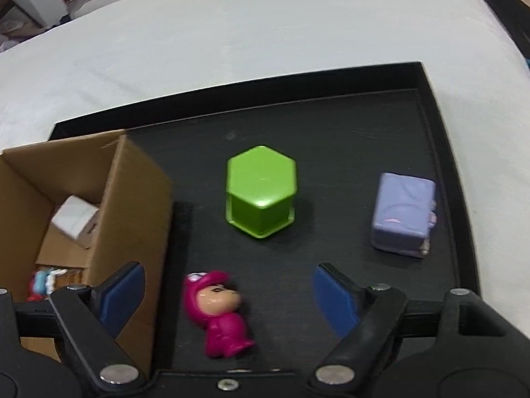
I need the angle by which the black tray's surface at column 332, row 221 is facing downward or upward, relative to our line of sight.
Upward by 23 deg.
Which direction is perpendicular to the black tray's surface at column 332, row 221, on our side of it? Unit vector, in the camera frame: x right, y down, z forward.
[-0.22, -0.45, -0.87]
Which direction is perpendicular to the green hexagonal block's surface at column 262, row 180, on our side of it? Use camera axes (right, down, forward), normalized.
[0.03, -0.46, -0.89]
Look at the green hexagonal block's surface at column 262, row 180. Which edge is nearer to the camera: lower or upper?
The lower edge.
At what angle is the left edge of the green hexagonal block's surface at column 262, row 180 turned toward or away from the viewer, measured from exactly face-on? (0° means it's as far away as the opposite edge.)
Toward the viewer by 2 deg.
